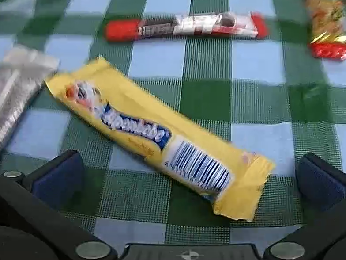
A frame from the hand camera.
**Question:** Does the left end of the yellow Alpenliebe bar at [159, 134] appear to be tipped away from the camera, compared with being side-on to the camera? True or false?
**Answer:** True

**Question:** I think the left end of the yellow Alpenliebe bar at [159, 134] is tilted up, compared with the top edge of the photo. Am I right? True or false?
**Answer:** True

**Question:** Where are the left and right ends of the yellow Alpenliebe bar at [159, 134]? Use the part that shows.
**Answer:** [58, 63] and [264, 200]

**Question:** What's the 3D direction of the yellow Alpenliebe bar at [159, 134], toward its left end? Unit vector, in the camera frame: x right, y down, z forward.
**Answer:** [-0.80, -0.52, 0.31]

